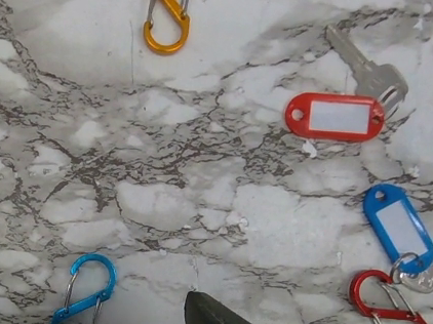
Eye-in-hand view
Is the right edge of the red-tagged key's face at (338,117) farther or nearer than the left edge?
Farther.
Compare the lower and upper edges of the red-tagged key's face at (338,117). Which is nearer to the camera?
The lower edge.
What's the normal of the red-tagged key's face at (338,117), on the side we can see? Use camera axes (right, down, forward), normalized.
[0.27, -0.21, -0.94]
